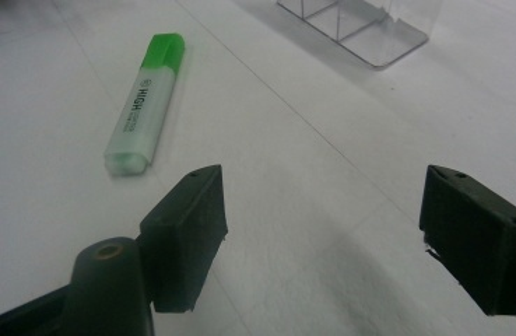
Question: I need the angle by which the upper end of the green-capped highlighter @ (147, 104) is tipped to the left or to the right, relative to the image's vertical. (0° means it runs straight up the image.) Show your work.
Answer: Ends: upper (174, 32); lower (121, 176)
Result: 20° to the right

